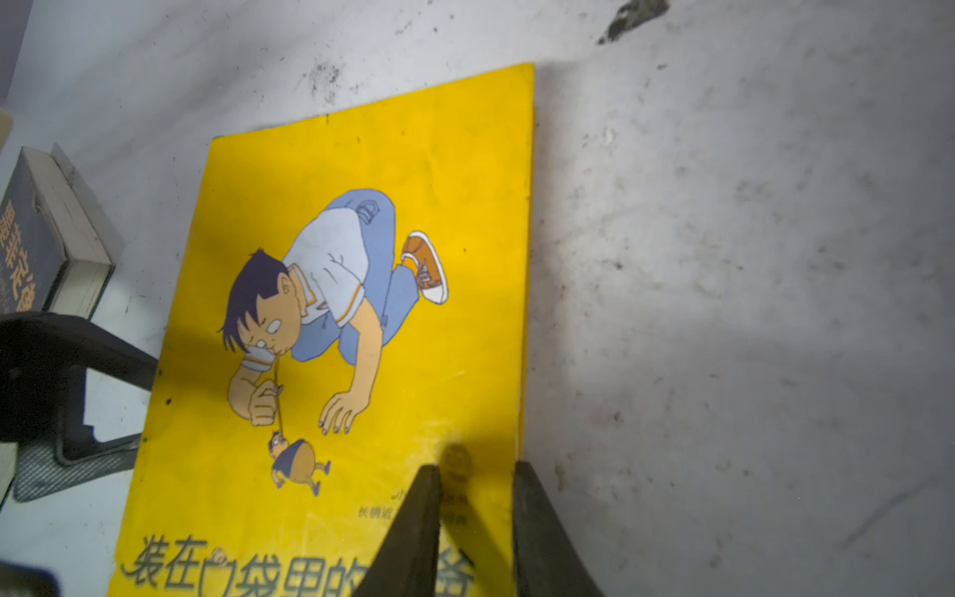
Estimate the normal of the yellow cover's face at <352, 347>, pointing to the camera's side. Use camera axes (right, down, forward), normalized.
x=-0.30, y=-0.15, z=-0.94
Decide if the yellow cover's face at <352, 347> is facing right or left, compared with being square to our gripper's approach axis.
left
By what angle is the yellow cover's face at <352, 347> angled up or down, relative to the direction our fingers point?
37° up
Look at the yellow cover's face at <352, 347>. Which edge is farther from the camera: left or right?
left
